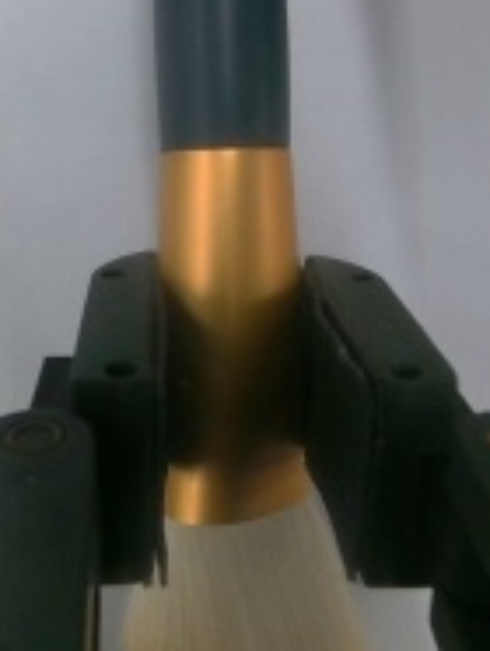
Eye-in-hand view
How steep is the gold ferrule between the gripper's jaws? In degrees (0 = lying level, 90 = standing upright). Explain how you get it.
Ends: upper (223, 148); lower (240, 522)
Axis, lower to upper (right, down, forward): x=-0.04, y=-0.99, z=-0.13
Up: x=0.05, y=0.18, z=-0.98
Result: 3 degrees
